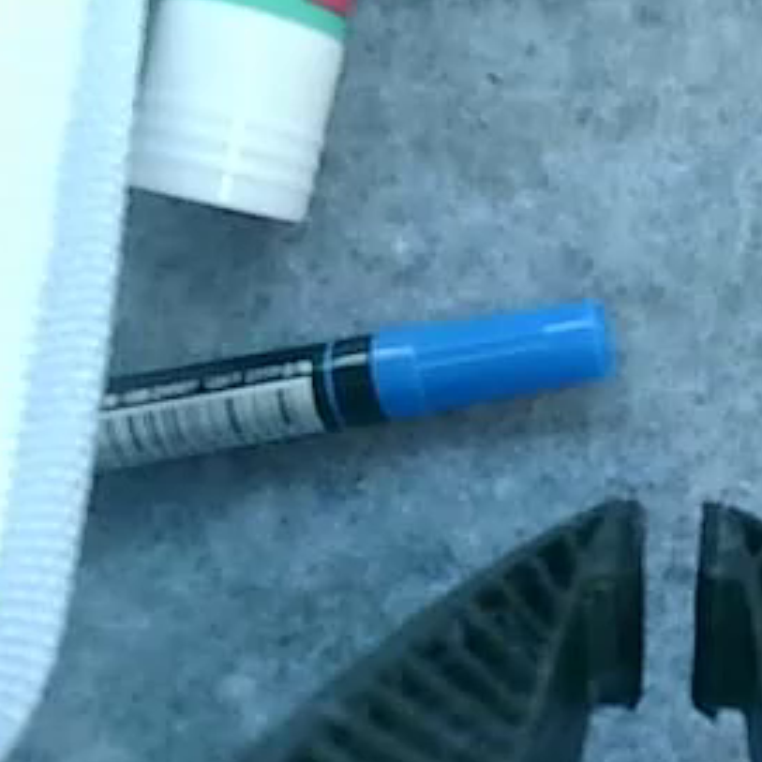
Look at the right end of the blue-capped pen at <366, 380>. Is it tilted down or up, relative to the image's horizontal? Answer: up
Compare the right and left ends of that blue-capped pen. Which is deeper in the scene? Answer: left
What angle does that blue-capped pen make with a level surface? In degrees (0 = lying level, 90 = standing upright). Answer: 2 degrees
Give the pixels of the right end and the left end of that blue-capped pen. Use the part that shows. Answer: <611, 336> and <90, 429>
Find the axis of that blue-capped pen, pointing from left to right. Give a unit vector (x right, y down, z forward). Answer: (0.93, -0.16, -0.32)
